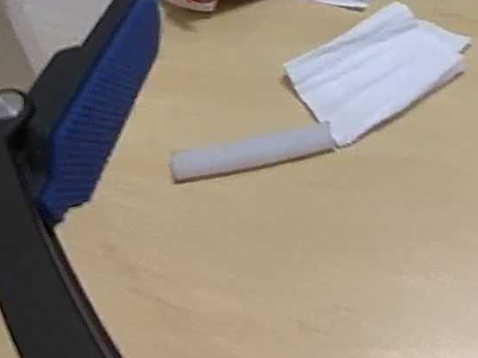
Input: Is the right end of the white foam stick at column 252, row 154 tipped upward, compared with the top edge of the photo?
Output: Yes.
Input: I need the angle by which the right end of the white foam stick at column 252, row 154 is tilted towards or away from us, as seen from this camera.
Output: Towards by 2°.
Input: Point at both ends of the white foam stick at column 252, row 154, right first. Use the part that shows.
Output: column 333, row 134 and column 170, row 170
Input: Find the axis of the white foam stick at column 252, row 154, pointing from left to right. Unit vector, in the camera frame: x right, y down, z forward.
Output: (0.97, -0.24, -0.07)
